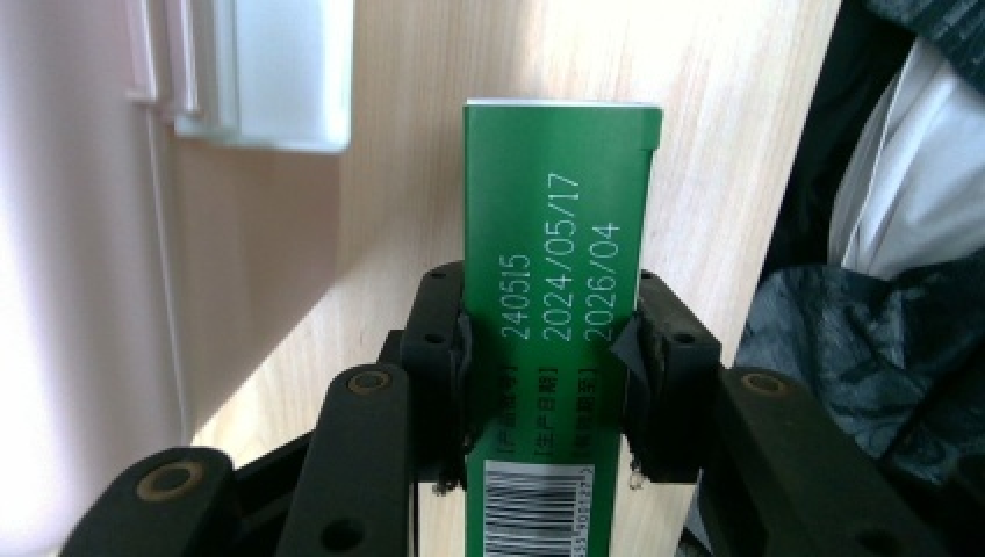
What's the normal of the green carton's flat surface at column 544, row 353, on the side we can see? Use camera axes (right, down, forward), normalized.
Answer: x=-0.03, y=0.26, z=-0.96
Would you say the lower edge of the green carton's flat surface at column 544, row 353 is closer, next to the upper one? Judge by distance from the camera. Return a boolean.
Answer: False
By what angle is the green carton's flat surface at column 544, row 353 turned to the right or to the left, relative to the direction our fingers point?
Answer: 2° to the left.
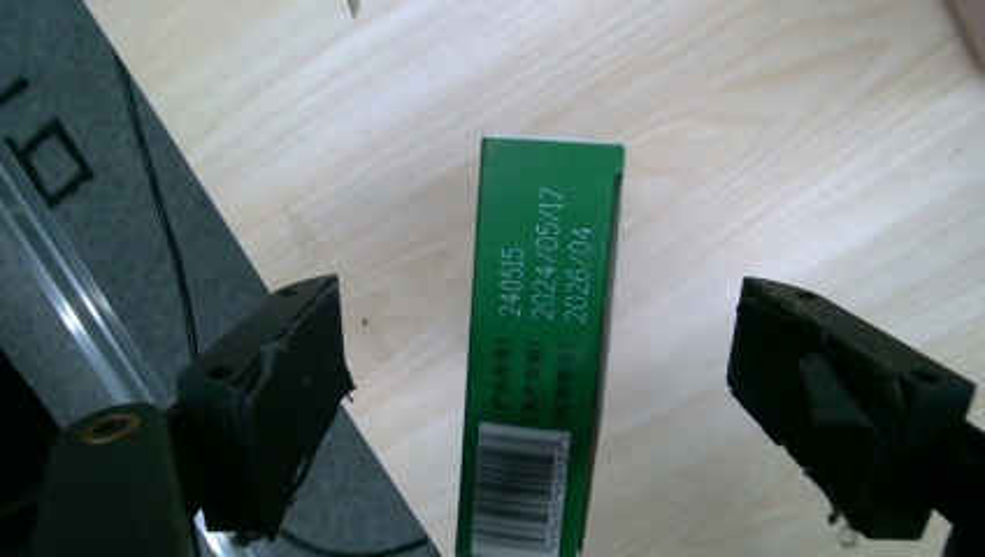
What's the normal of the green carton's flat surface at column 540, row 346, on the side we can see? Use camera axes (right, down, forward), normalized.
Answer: x=-0.10, y=0.14, z=-0.99
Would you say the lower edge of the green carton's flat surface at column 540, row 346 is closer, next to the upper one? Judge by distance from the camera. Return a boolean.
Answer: False
